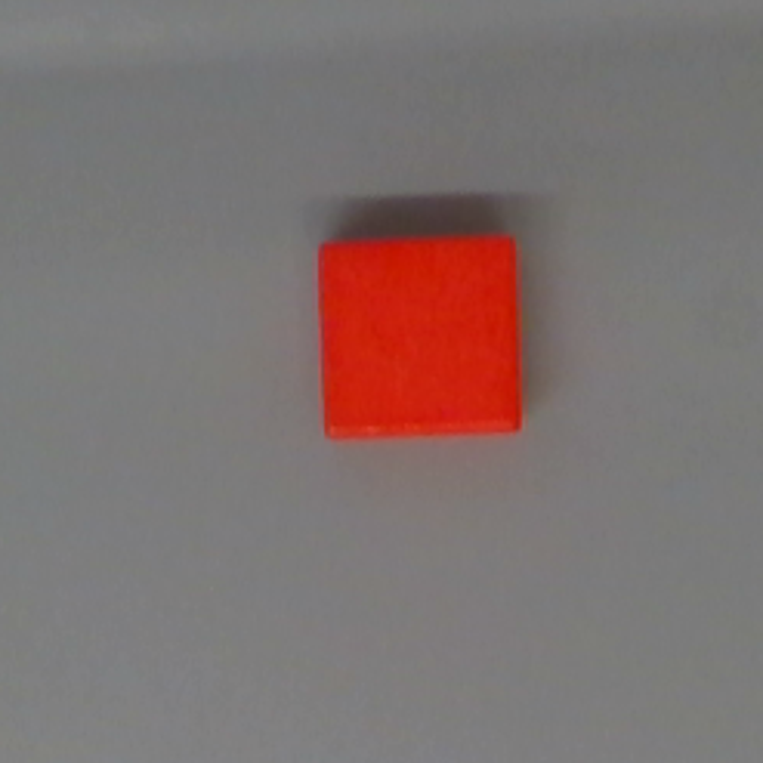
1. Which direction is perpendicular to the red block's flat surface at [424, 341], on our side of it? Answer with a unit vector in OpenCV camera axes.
(0.00, -0.05, -1.00)
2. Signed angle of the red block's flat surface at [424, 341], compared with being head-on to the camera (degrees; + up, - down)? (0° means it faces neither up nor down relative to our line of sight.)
4
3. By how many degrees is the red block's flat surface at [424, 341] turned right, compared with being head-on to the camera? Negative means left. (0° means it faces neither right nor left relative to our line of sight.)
1
